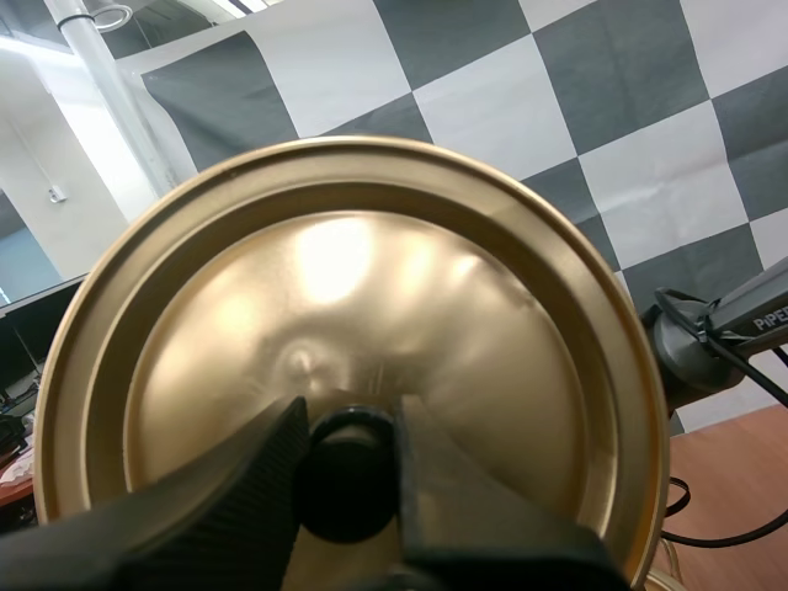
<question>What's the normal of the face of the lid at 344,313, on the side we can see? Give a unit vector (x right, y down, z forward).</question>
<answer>x=-0.02, y=-0.15, z=-0.99</answer>
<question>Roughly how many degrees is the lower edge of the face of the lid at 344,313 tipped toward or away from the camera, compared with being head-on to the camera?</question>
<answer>7 deg toward</answer>
